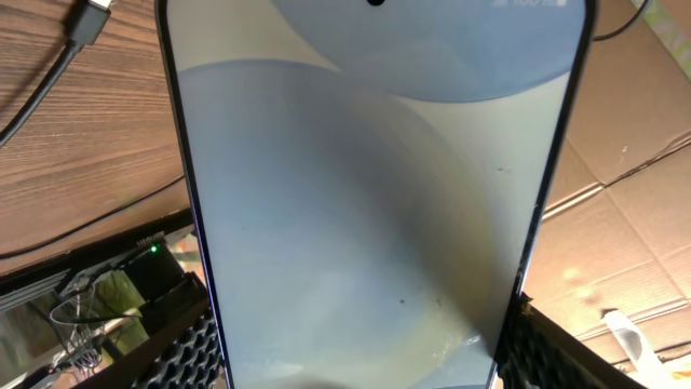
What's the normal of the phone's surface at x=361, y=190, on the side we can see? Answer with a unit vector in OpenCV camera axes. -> x=-0.03, y=0.40, z=-0.91
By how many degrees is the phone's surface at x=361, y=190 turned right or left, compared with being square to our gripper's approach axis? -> 1 degree left
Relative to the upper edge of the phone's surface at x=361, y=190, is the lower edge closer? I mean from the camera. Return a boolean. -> false
